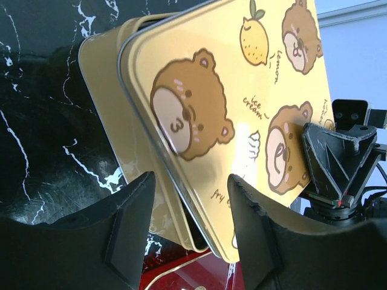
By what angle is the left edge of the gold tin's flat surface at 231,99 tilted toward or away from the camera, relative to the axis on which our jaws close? 36° toward the camera
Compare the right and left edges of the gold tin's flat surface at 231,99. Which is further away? the right edge
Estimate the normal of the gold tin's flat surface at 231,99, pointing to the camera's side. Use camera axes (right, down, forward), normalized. (0.59, 0.13, -0.80)
